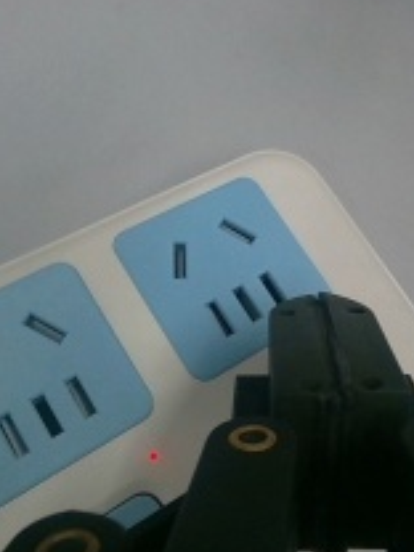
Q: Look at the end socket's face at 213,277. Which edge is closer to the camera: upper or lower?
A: The lower edge
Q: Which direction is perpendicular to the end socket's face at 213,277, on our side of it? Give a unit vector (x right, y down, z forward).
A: x=0.11, y=-0.38, z=-0.92
